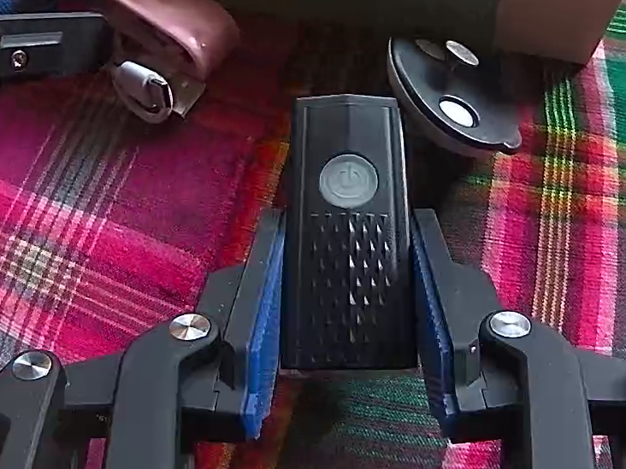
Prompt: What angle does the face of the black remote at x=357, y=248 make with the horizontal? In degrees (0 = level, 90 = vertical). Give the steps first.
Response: Normal (right, down, forward): x=-0.08, y=-0.37, z=-0.92
Up: x=-0.04, y=-0.36, z=-0.93
Result: 3 degrees

